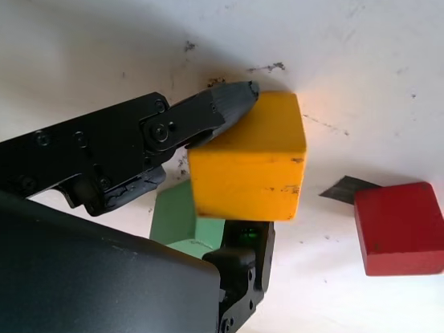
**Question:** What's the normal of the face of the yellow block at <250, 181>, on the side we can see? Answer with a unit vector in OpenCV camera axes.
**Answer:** x=-0.05, y=0.63, z=-0.77

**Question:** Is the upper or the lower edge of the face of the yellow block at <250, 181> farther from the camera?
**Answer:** The lower edge.

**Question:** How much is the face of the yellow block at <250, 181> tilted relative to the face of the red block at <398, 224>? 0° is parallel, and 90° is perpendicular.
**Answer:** 78 degrees.

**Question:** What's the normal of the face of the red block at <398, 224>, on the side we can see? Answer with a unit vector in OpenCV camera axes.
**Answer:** x=-0.34, y=-0.59, z=-0.73

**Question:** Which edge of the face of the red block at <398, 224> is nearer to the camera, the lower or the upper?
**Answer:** The lower edge.

